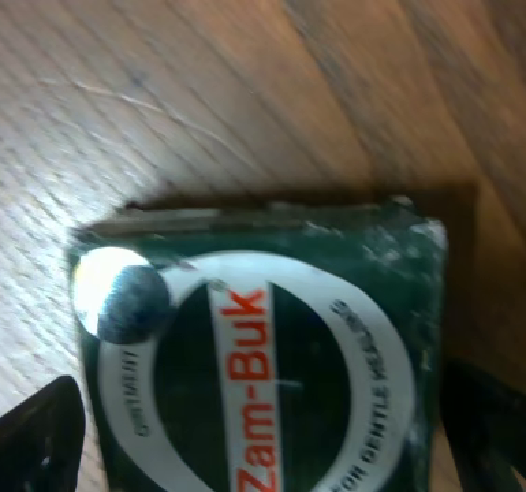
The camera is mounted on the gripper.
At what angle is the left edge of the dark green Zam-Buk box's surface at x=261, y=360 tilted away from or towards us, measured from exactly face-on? Away by 3°
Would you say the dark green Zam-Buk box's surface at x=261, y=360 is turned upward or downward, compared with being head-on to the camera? Down
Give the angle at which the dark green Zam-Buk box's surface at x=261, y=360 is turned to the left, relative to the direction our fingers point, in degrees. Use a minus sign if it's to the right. 4
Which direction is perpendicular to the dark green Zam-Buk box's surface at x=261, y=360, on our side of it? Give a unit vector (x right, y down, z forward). x=-0.04, y=0.23, z=-0.97
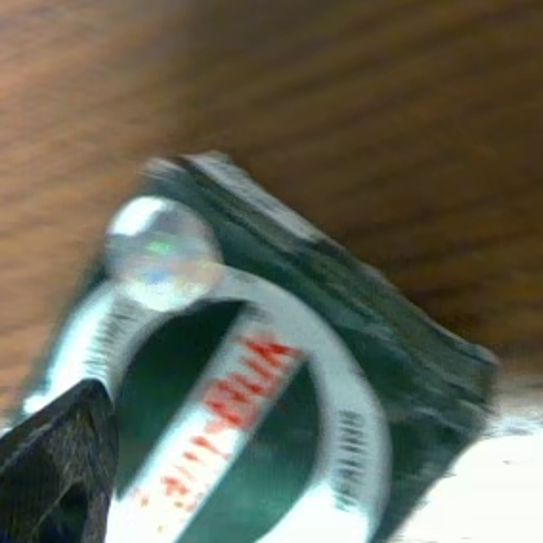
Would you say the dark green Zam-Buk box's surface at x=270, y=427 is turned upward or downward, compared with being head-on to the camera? Down
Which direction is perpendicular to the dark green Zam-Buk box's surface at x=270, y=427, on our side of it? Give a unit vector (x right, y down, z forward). x=-0.37, y=0.21, z=-0.91
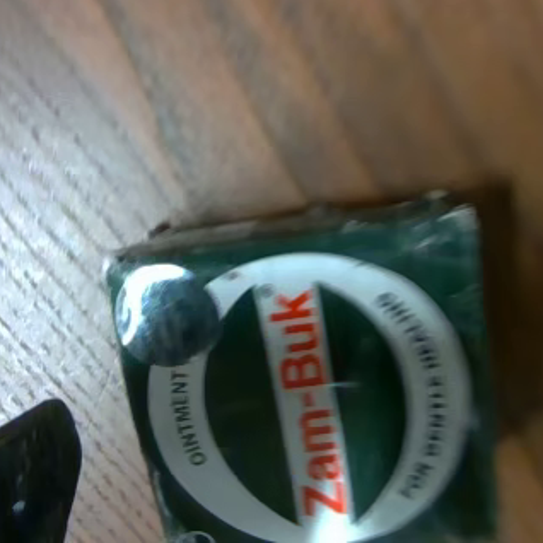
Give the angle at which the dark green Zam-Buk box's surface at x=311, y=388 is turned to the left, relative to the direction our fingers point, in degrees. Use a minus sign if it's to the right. -1
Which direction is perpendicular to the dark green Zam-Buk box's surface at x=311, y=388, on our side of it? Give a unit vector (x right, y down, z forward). x=-0.11, y=0.22, z=-0.97
